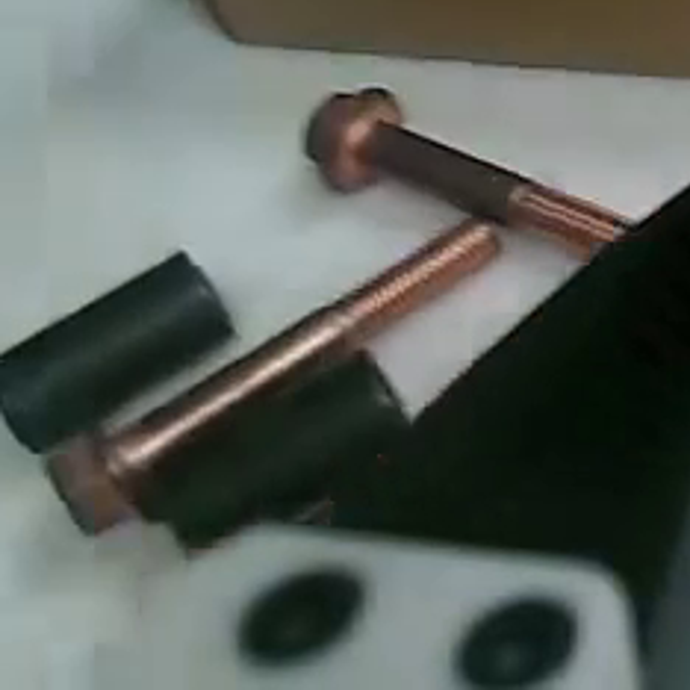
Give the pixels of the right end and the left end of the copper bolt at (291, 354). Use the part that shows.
(494, 231) and (59, 495)
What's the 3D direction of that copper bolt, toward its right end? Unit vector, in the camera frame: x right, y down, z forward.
x=0.83, y=-0.52, z=0.19
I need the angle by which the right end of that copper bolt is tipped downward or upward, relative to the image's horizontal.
31° up
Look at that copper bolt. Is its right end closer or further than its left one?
further
